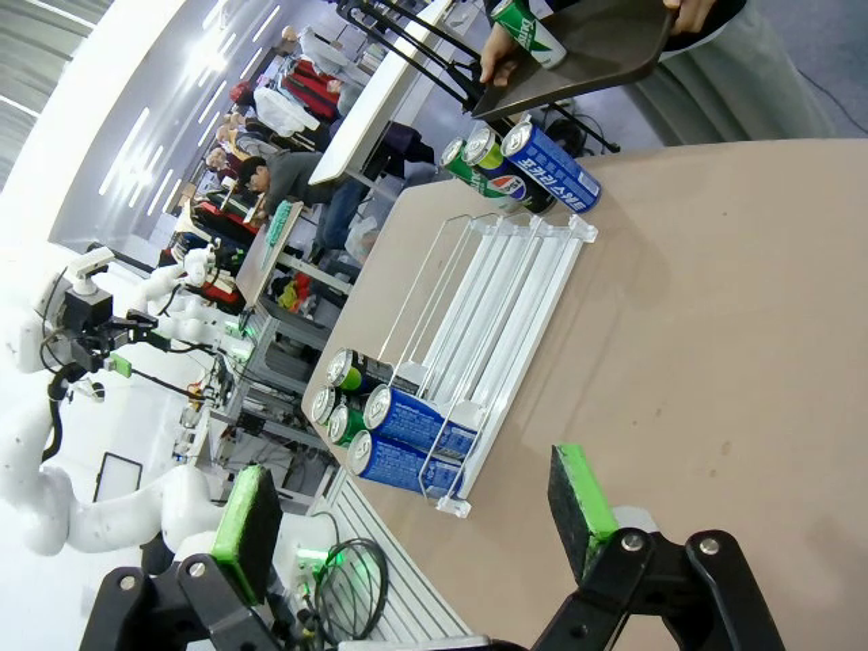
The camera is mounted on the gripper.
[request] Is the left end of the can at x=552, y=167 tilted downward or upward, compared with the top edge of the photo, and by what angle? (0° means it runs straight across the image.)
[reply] 39 degrees up.
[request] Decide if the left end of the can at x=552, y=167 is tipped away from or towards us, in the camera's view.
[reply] Towards.
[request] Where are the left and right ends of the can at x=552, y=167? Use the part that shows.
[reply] x=508, y=132 and x=595, y=204
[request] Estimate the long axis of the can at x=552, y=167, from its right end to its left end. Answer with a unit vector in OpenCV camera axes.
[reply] (-0.79, -0.39, -0.48)
